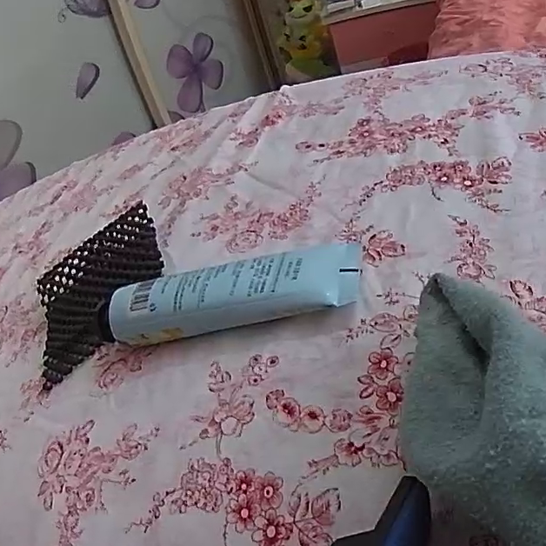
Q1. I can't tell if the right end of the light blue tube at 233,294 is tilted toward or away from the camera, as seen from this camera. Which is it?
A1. toward

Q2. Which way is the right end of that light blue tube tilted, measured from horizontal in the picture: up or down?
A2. up

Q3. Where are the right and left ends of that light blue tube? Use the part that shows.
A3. 363,268 and 107,325

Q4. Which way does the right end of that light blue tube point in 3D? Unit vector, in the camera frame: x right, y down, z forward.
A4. x=0.94, y=-0.17, z=-0.28

